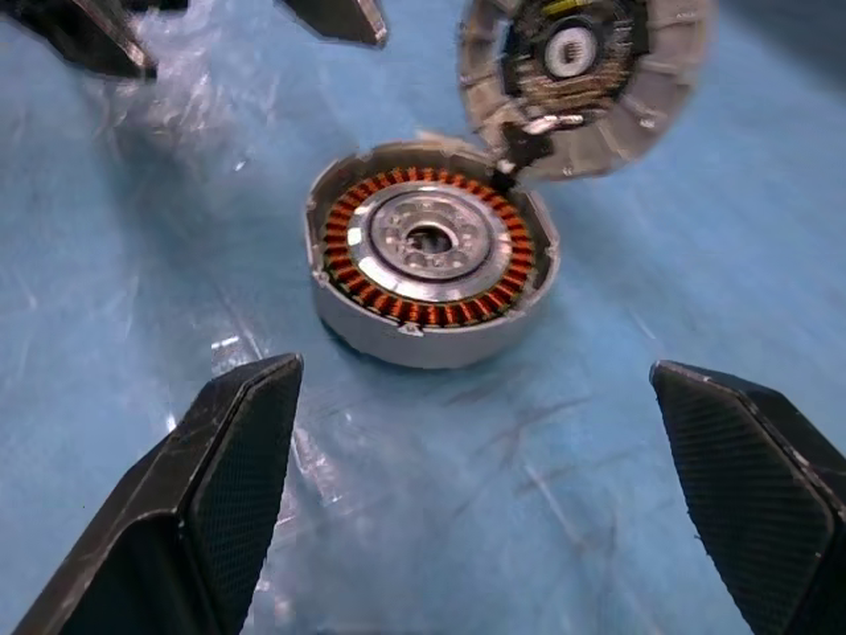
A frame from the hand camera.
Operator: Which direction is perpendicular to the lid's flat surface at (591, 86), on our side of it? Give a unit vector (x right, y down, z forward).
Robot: (-0.60, 0.38, -0.71)
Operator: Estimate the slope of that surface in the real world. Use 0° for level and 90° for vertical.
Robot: 71 degrees
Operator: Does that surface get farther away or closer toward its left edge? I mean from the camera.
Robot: Farther away
